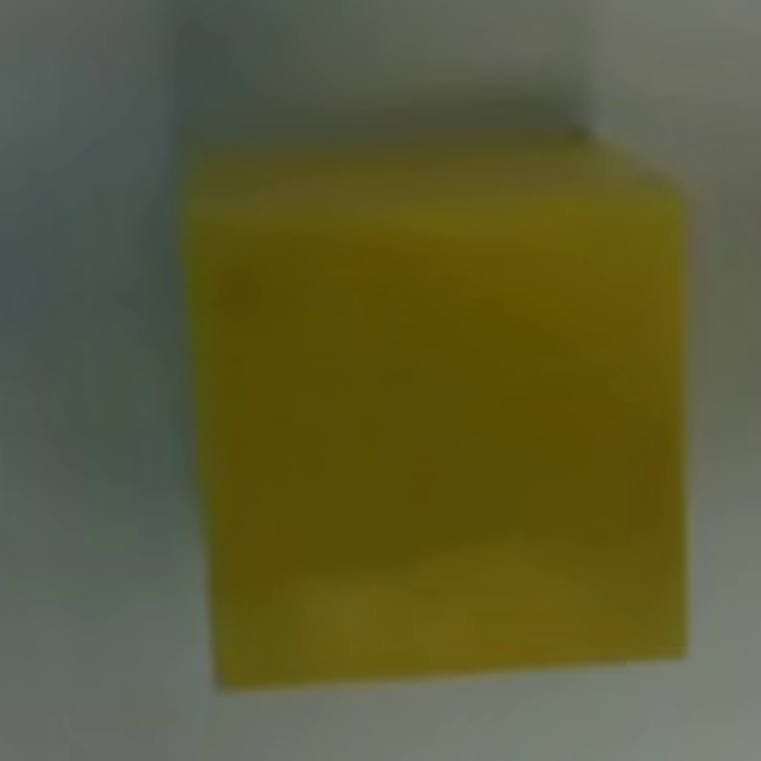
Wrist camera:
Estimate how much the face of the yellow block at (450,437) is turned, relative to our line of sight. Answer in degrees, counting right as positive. 9
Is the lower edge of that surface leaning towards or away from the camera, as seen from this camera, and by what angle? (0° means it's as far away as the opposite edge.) Away from the camera by 16°
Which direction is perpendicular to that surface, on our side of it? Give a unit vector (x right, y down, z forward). [0.11, 0.24, -0.96]
